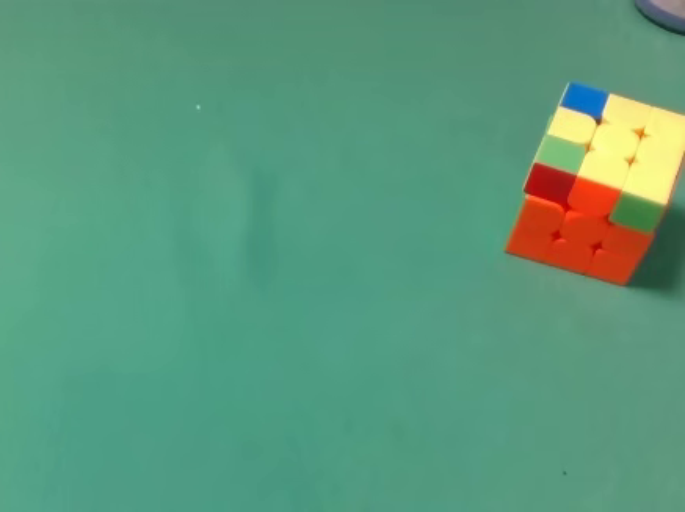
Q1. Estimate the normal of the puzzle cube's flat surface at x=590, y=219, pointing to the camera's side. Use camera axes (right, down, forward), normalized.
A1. (-0.30, 0.74, -0.60)

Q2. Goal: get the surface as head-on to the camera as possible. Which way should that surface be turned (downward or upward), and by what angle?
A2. turn it 46° up

